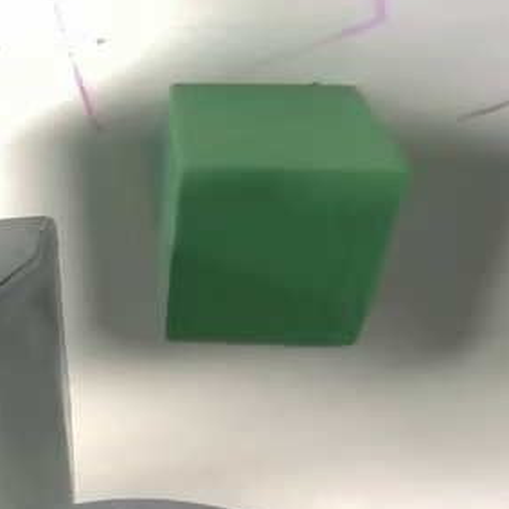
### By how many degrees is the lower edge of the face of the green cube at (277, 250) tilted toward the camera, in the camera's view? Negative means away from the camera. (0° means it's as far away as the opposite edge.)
-32

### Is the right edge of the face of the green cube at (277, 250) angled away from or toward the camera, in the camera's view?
Away

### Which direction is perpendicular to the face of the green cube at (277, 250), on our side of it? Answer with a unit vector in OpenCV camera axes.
x=0.12, y=0.53, z=-0.84

